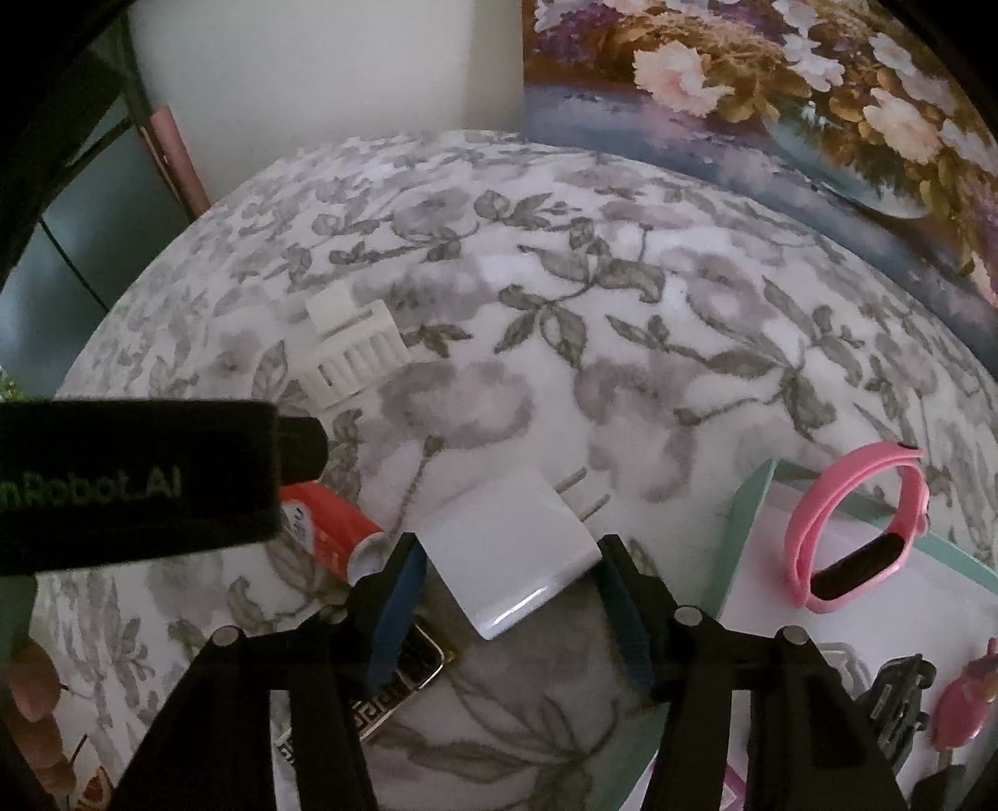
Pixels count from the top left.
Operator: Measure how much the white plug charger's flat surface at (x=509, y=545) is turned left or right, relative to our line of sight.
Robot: 4 degrees left
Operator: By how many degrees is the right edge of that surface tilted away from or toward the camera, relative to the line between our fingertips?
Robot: 5 degrees toward the camera
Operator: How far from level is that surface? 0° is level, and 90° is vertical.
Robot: 2 degrees
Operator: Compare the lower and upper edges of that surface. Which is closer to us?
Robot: the lower edge
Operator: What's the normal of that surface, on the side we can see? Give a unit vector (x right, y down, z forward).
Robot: x=-0.09, y=-0.56, z=-0.82
